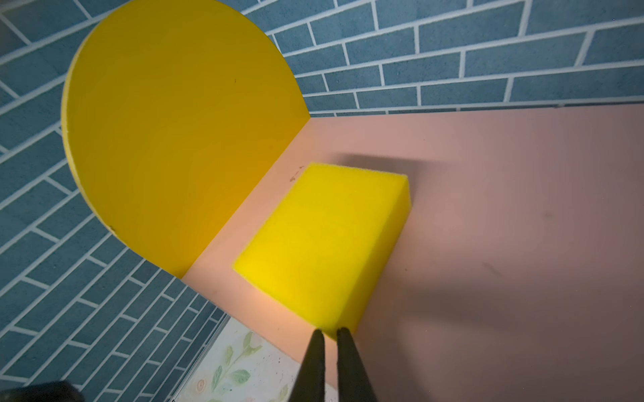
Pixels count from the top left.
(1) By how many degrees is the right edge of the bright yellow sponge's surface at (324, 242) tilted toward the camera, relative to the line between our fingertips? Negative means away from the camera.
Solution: 18
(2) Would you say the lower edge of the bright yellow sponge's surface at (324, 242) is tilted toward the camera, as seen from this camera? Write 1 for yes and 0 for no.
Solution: 1
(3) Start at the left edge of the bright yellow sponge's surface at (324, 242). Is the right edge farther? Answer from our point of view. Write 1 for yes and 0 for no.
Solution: 0
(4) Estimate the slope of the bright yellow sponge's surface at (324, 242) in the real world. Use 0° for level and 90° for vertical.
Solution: 2 degrees.
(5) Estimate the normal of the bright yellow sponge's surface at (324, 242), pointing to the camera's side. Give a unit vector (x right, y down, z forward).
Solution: [-0.33, -0.64, -0.70]
